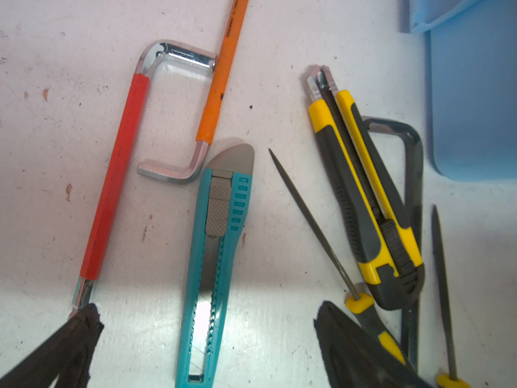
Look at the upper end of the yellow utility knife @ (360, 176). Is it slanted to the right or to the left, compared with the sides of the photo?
Left.
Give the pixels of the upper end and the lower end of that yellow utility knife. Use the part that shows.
(315, 64) and (412, 309)
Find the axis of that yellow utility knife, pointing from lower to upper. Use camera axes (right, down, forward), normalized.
[-0.34, -0.94, 0.01]
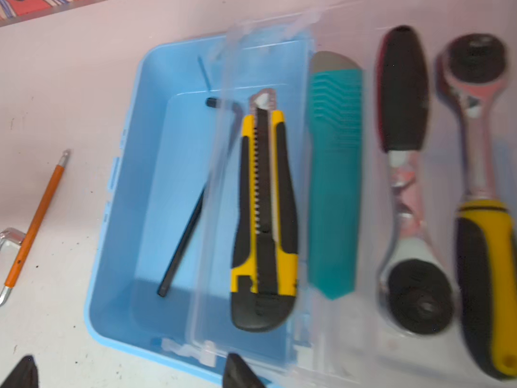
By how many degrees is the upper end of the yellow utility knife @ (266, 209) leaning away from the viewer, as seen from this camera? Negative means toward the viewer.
23
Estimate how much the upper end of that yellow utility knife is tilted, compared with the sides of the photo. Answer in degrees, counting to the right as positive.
0
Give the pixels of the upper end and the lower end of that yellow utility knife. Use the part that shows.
(265, 88) and (266, 335)
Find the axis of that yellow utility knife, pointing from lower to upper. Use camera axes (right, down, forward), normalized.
[0.01, -0.92, 0.39]
